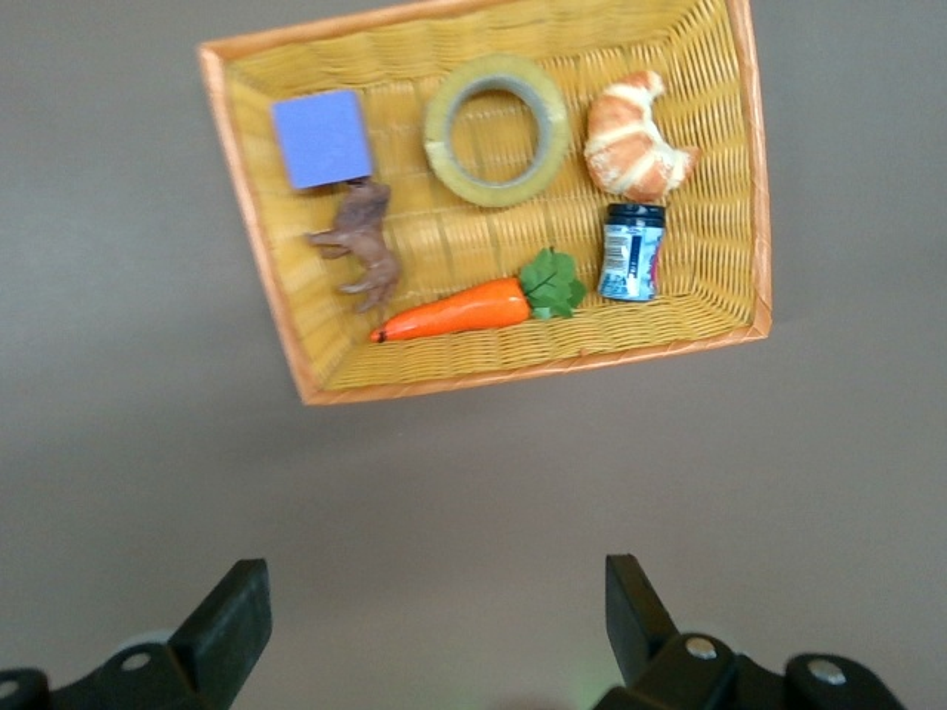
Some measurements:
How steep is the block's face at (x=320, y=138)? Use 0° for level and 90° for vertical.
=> 7°
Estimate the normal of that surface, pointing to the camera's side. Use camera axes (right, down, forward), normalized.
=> (0.05, 0.37, -0.93)
